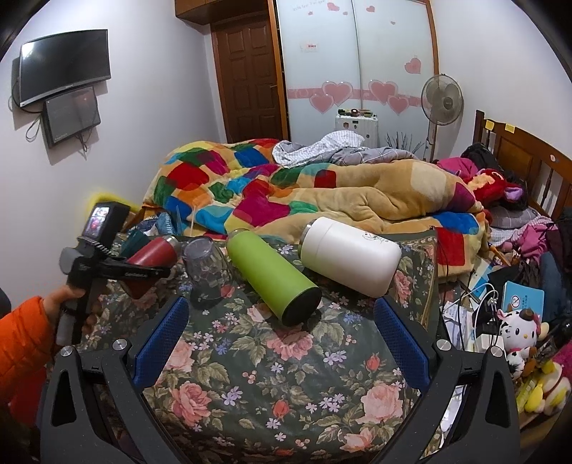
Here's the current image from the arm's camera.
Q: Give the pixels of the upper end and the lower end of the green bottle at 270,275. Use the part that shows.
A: 232,231 and 309,317
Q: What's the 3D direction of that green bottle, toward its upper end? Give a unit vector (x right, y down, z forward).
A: (-0.58, -0.47, 0.66)
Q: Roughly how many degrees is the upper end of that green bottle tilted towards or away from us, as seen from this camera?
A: away by 40°
